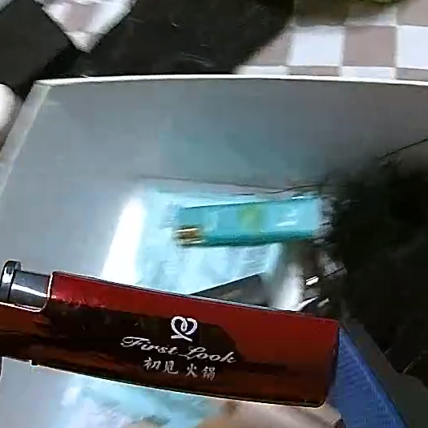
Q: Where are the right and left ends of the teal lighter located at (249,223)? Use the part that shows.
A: (324,217) and (173,229)
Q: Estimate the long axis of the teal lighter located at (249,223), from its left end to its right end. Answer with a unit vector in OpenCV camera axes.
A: (0.93, -0.08, -0.35)
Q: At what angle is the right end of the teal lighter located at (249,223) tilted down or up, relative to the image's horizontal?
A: up by 5 degrees
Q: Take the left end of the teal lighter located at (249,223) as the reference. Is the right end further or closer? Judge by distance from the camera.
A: closer
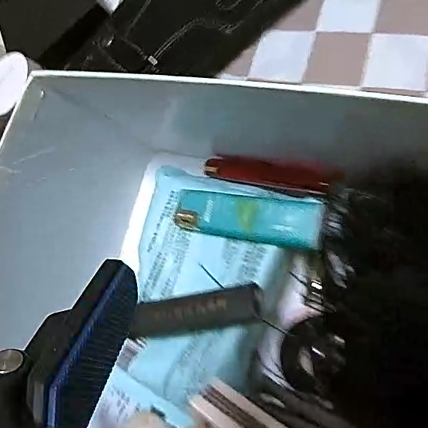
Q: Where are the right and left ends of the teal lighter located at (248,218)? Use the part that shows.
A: (321,227) and (175,207)
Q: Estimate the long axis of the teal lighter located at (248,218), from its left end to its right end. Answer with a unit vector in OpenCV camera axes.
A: (0.84, 0.12, -0.53)
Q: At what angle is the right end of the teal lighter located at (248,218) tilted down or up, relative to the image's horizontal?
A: down by 8 degrees
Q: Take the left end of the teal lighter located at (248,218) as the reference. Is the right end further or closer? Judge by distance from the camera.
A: closer
